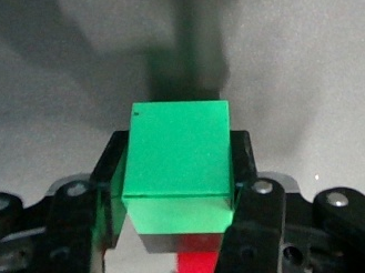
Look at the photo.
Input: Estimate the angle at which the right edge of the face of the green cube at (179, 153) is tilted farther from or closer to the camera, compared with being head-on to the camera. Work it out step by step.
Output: Normal (right, down, forward): [-0.04, -0.49, -0.87]
Result: Closer by 3°.
